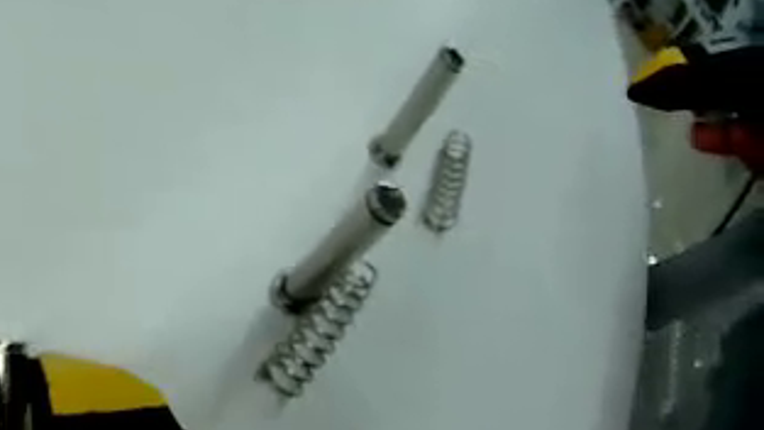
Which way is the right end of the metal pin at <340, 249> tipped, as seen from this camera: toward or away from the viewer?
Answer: toward
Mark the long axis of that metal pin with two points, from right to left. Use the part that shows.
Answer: <398, 187> and <278, 306>
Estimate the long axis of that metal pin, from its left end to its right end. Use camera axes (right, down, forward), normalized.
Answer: x=0.54, y=-0.51, z=-0.67
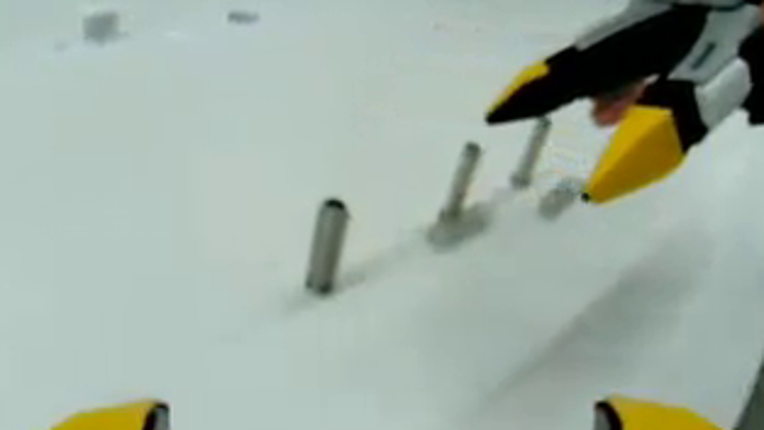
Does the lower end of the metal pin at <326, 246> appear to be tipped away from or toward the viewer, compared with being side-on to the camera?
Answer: away
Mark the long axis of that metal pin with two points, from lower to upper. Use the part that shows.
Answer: <317, 294> and <336, 199>
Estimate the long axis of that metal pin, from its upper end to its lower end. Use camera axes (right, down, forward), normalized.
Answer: x=-0.22, y=0.76, z=0.61
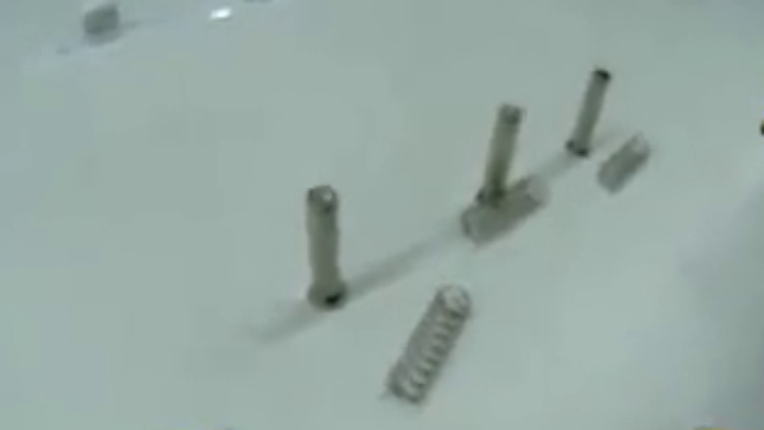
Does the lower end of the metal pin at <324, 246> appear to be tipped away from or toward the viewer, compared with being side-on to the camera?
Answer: away
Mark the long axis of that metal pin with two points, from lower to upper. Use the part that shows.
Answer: <328, 306> and <321, 186>
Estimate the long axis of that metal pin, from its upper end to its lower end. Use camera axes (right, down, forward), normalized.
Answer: x=-0.04, y=0.74, z=0.68
